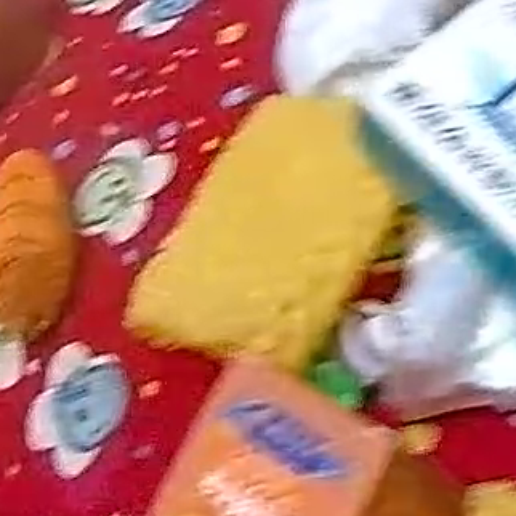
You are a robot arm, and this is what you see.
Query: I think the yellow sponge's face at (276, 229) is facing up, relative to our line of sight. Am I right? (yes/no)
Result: yes
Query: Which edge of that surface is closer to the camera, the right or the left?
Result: right
